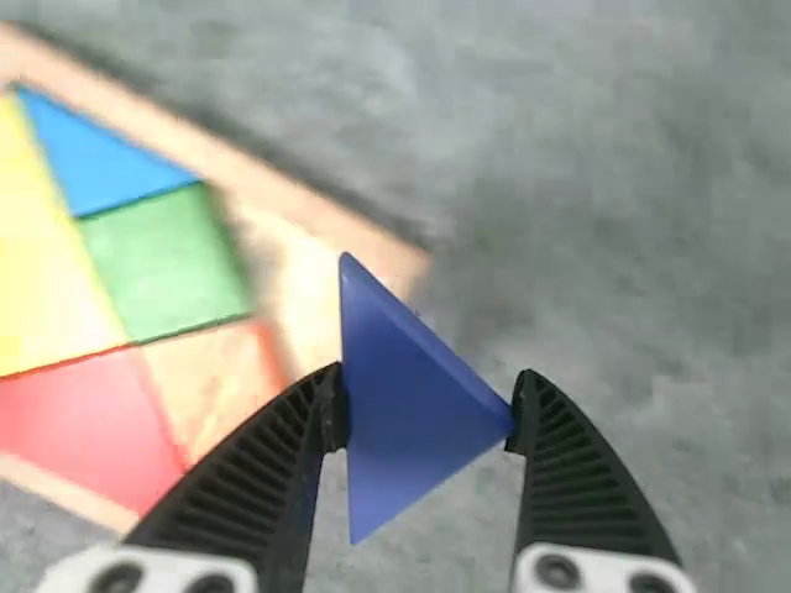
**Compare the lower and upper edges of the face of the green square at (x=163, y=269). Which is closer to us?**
the upper edge

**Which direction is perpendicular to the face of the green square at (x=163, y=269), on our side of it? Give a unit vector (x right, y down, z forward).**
x=-0.01, y=0.26, z=-0.97

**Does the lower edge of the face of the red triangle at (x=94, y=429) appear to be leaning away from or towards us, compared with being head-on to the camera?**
away from us

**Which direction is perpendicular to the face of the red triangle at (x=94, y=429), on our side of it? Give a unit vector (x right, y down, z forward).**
x=-0.04, y=0.26, z=-0.96

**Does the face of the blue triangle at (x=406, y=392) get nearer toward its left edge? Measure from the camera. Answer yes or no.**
no

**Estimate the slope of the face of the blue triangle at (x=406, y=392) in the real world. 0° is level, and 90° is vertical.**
17 degrees

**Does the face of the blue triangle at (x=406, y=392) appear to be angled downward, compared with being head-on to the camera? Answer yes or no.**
yes

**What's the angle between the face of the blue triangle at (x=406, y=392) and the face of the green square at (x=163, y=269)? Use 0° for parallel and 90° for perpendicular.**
18 degrees

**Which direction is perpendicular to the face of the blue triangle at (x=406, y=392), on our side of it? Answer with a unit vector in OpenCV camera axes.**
x=-0.23, y=0.45, z=-0.86

